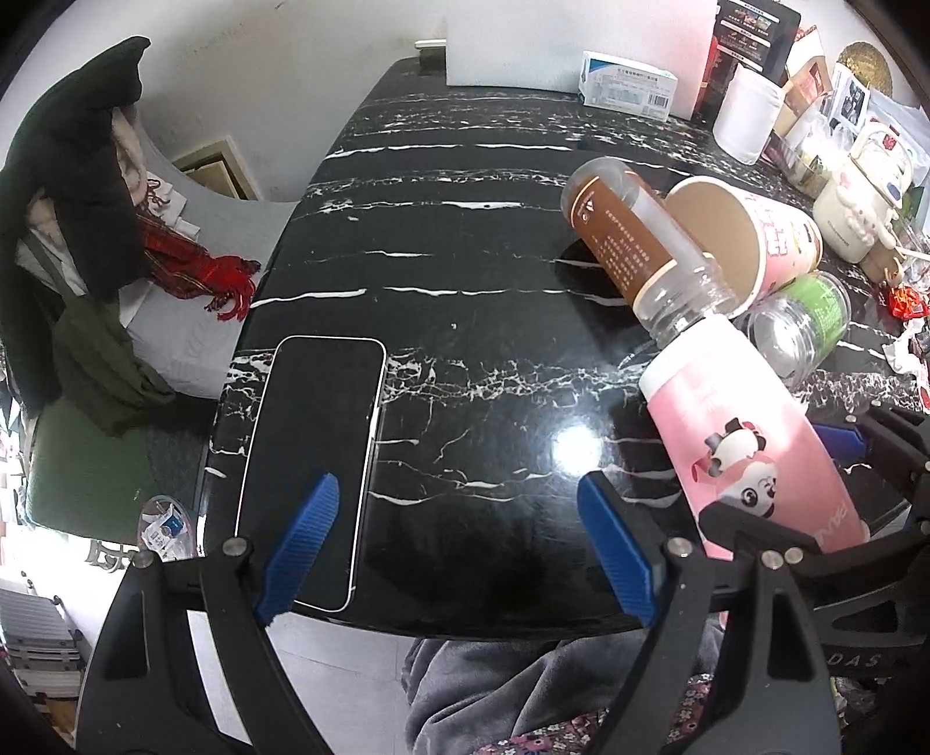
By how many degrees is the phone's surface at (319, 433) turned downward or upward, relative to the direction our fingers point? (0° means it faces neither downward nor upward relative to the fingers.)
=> 38 degrees upward.
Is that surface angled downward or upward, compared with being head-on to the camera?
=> Upward.
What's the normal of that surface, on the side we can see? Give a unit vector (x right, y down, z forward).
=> (-0.03, -0.37, -0.93)
